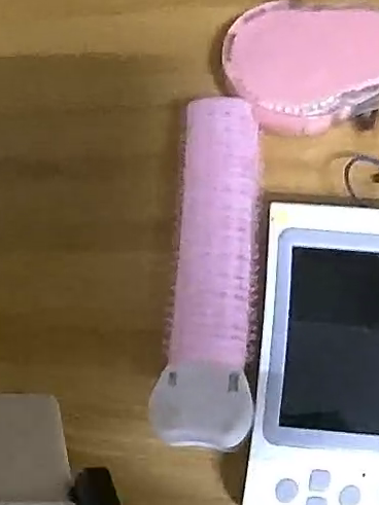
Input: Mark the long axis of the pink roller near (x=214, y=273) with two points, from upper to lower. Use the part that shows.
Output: (x=224, y=97) and (x=192, y=448)
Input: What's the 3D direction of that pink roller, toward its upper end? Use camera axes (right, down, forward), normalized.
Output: (0.10, -0.93, 0.34)
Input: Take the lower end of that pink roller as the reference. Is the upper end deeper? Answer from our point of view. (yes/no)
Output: yes
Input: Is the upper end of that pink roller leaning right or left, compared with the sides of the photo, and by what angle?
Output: 5 degrees right
